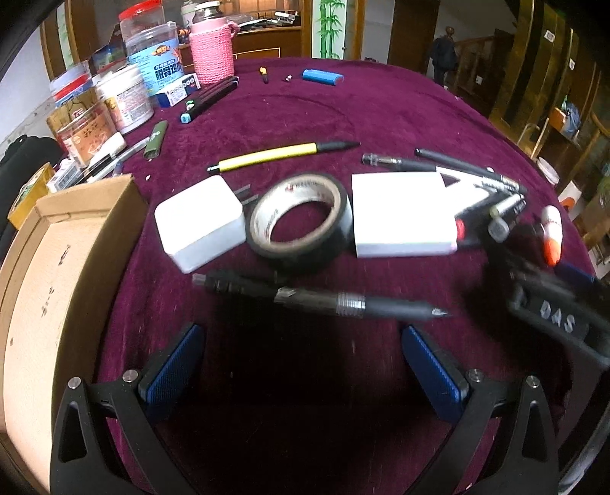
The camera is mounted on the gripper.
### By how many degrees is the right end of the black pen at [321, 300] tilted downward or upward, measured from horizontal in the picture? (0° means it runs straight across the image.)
9 degrees downward

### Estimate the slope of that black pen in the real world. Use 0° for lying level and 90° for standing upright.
2 degrees

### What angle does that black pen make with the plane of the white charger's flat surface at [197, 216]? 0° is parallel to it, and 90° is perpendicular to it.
4 degrees

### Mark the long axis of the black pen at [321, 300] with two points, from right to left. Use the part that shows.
[451, 315] and [192, 276]

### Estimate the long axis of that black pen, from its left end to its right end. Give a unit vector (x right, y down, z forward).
[0.98, 0.14, -0.12]

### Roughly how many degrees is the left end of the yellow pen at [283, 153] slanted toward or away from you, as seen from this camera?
12 degrees toward me

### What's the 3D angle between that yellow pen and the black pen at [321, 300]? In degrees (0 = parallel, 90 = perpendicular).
29 degrees

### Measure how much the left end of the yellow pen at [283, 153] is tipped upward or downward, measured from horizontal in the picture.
10 degrees downward

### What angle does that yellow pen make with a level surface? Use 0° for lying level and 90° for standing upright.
1 degree

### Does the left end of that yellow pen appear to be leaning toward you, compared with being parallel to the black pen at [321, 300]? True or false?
true

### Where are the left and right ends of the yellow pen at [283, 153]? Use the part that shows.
[207, 170] and [360, 143]

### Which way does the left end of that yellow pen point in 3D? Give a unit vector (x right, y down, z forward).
[-0.95, 0.25, -0.19]

